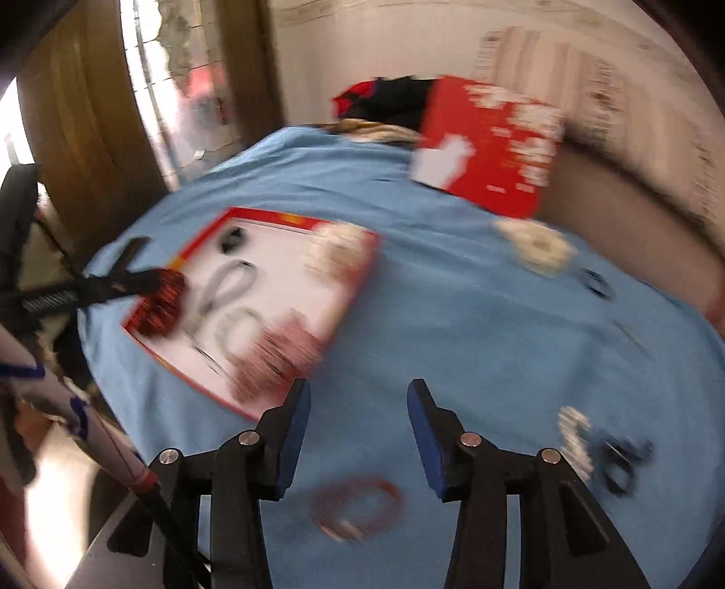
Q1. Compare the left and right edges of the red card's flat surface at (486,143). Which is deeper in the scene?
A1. the left edge

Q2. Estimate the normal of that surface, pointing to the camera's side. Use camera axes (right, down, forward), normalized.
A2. (-0.56, 0.36, -0.75)

